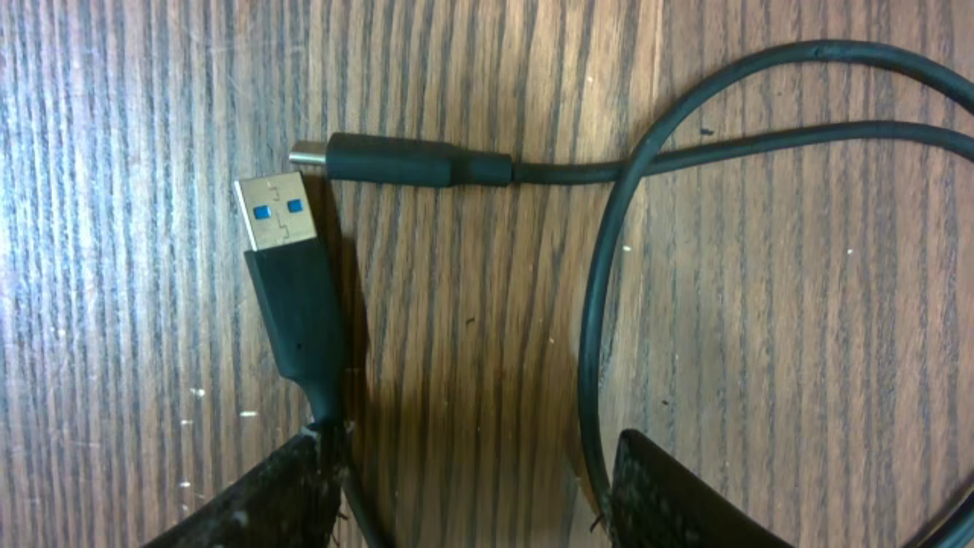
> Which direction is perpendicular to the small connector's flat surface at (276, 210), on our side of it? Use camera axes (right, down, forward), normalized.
(0.33, -0.18, -0.93)
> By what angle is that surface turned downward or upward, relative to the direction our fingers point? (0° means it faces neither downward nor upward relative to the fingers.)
36 degrees upward
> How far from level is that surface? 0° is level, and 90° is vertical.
21 degrees
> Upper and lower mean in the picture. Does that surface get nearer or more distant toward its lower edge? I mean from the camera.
nearer
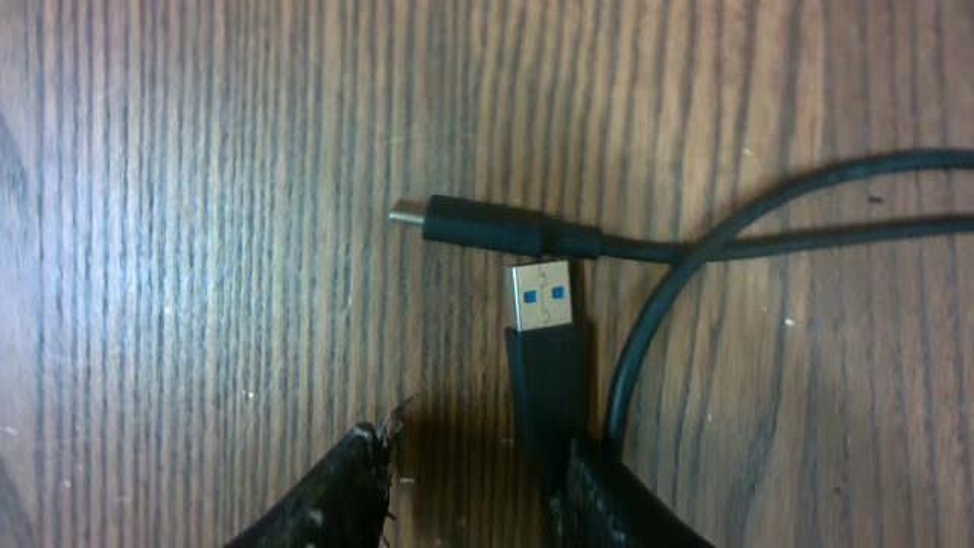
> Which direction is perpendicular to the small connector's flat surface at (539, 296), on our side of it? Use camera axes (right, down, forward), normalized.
(0.10, 0.06, -0.99)
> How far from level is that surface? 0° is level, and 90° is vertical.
5 degrees
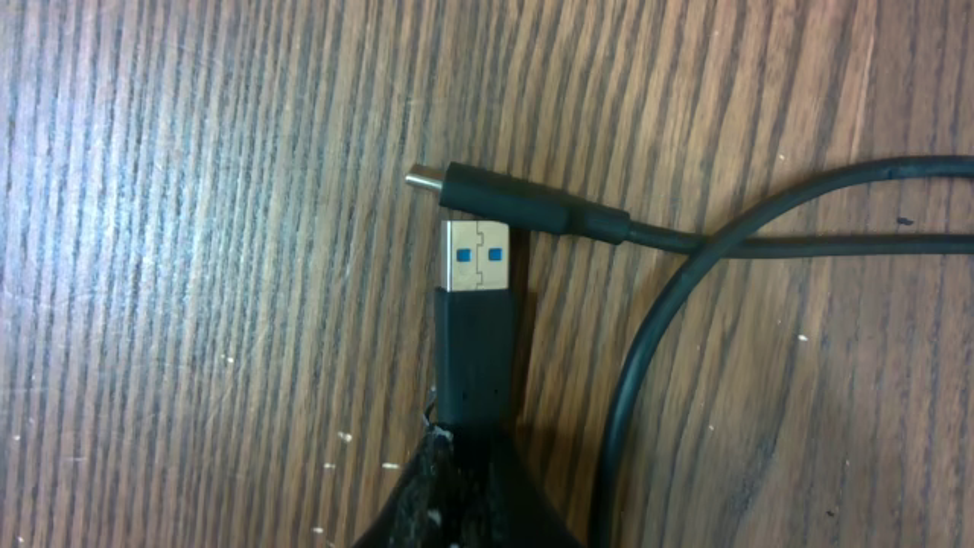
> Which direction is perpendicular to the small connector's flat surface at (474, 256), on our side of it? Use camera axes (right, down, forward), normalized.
(0.17, -0.04, -0.98)
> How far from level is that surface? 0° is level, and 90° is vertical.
9 degrees
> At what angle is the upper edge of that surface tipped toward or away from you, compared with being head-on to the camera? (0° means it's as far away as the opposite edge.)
4 degrees away from me
